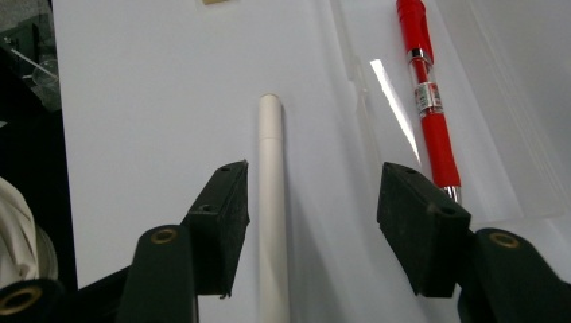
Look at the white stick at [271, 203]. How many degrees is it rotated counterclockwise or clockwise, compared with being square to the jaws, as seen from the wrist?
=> 3 degrees counterclockwise
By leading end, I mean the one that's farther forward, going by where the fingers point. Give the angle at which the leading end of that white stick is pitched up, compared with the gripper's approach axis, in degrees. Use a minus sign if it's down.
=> 54
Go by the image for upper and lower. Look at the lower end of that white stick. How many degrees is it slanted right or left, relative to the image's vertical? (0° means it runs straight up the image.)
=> 1 degree right
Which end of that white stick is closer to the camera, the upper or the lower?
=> Lower
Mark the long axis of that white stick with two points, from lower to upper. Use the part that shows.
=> [274, 322] and [269, 94]
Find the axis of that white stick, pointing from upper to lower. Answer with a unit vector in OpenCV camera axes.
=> x=0.03, y=0.95, z=-0.31
